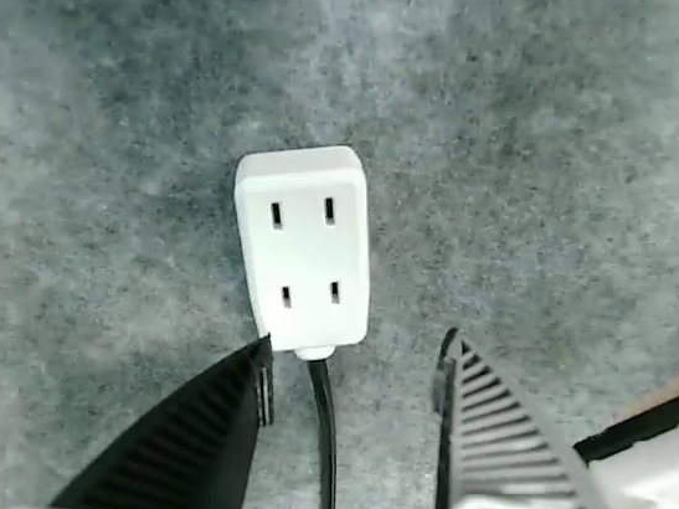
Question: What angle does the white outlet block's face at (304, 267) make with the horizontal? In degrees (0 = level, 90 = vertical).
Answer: 1°

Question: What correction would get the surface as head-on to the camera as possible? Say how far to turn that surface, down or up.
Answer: turn it 28° up

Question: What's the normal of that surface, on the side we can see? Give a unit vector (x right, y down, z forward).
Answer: [0.08, 0.45, -0.89]

